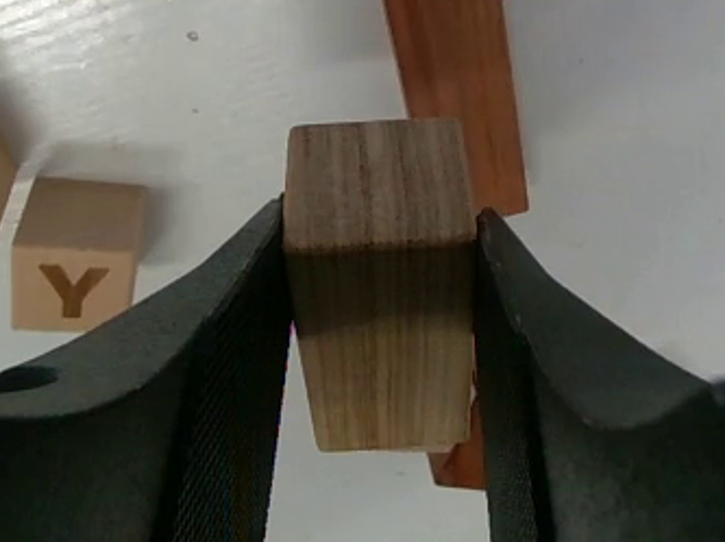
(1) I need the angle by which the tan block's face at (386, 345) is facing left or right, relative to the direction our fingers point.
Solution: 6° right
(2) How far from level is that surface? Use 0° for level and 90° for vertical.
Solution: 9°
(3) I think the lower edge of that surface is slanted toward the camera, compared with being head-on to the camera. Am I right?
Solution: No
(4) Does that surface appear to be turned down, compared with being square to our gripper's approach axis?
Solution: No
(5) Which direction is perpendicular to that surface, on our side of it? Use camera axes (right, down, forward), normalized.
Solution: x=0.04, y=0.75, z=-0.66
